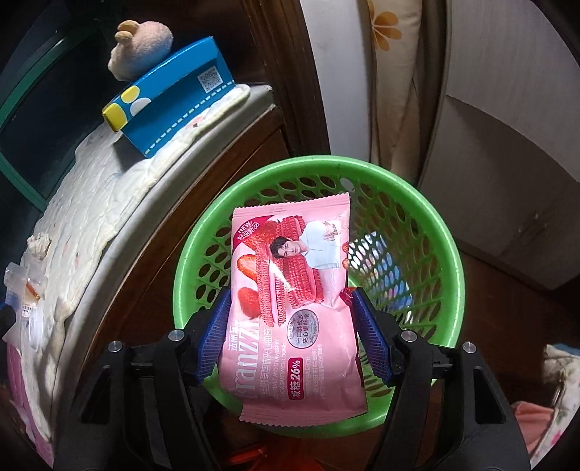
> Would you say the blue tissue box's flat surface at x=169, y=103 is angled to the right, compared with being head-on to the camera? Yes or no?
yes
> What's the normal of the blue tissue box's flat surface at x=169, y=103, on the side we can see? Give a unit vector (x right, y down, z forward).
(0.74, 0.52, -0.43)
